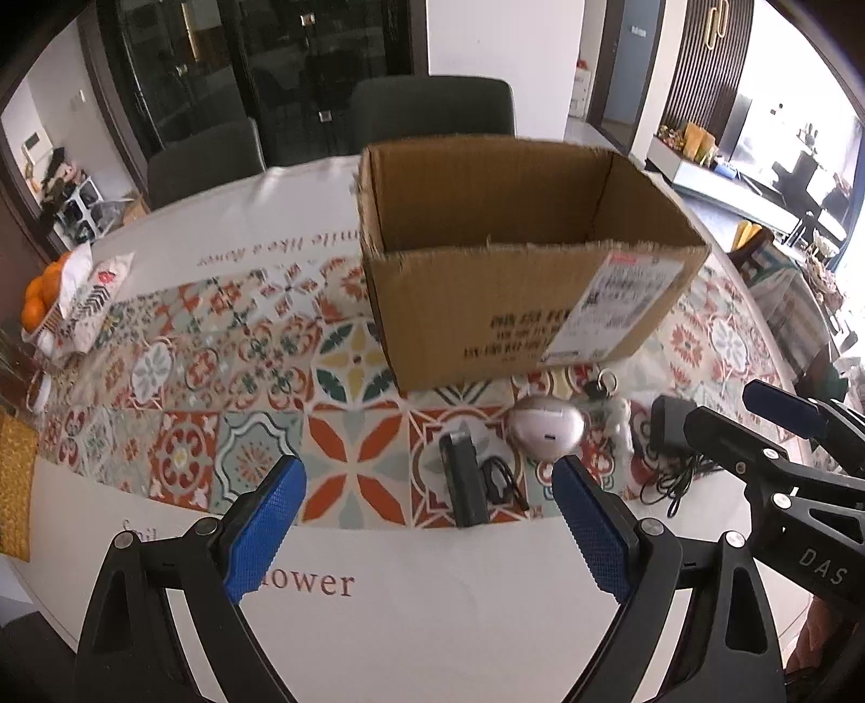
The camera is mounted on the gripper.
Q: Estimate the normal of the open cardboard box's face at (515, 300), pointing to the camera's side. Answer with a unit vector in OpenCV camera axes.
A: [0.14, 0.84, -0.52]
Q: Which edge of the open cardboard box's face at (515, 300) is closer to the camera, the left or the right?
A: The left edge
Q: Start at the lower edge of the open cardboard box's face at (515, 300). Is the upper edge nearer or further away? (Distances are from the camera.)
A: Nearer
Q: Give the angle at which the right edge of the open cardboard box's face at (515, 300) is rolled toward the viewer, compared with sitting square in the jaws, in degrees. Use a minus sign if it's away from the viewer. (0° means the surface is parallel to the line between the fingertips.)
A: -8
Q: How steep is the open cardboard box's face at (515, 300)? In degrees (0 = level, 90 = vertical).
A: 90°
